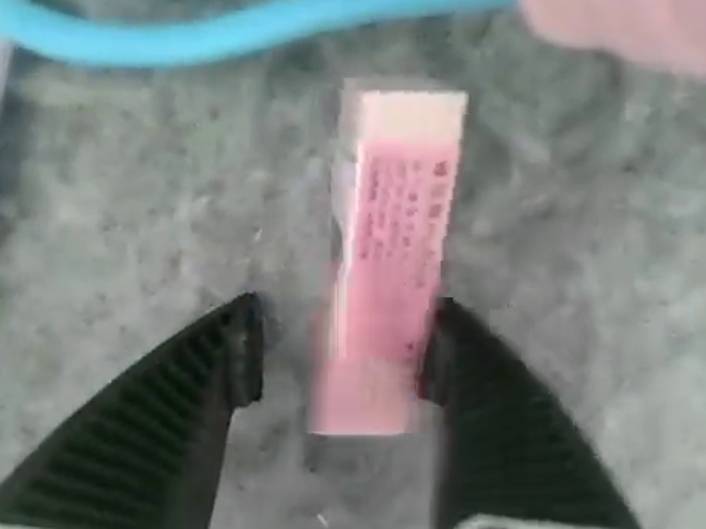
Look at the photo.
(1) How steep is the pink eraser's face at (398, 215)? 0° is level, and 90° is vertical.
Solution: 10°
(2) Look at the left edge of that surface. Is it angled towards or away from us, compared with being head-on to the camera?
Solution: towards
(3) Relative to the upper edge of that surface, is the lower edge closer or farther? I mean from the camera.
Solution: farther
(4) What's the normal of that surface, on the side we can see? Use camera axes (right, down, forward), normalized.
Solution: x=0.15, y=0.52, z=-0.84
